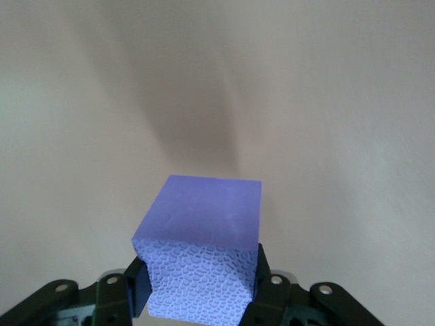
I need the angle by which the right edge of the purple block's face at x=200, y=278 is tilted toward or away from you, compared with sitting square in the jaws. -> Toward by 8 deg
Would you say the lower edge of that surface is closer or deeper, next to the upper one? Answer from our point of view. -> Deeper
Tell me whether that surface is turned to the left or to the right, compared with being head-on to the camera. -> Left
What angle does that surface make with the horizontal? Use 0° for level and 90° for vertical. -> 7 deg
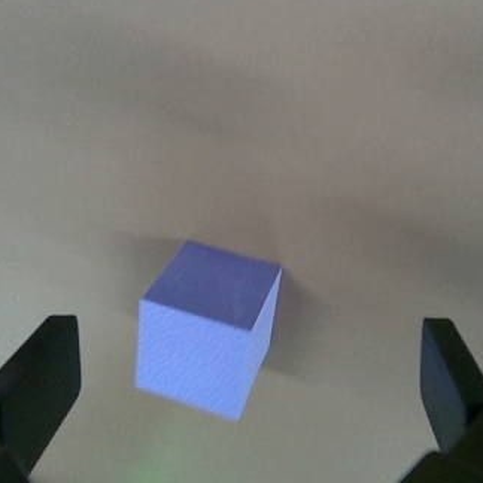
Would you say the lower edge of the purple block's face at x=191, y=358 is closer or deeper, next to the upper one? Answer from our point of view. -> Deeper
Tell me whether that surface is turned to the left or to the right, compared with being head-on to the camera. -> Left
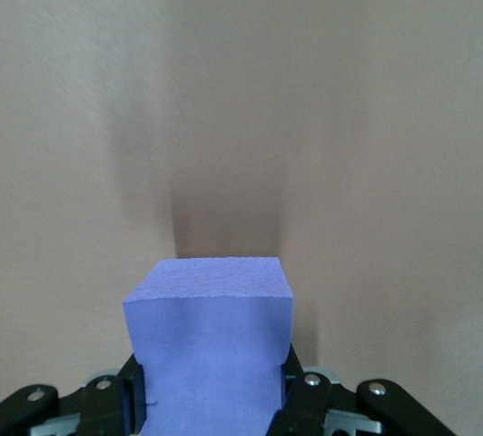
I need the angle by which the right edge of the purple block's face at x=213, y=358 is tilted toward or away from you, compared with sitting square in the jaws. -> Away by 1 deg
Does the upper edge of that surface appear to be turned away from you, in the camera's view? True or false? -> False
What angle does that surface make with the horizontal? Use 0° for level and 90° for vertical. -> 6 deg
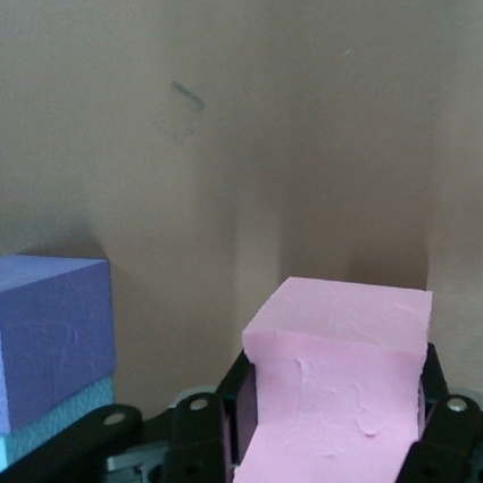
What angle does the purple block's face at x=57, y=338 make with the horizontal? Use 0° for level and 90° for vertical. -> 90 deg
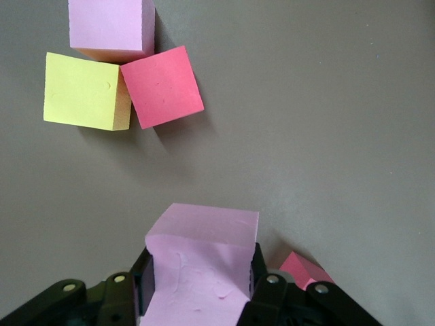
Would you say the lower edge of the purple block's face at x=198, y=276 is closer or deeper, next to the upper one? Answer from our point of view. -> Deeper
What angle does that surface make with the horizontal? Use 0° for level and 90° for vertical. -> 12 deg
